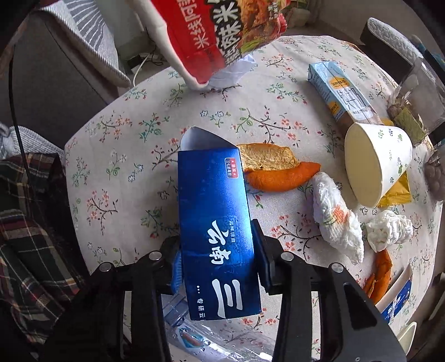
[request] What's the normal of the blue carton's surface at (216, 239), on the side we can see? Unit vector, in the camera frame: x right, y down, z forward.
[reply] [0.05, -0.32, -0.95]
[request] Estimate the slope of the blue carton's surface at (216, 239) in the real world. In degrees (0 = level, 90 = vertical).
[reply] 8°
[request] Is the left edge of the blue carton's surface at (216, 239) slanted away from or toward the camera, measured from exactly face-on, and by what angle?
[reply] Toward the camera by 1°
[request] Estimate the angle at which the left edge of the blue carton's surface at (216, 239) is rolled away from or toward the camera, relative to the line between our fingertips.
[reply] Toward the camera by 3°
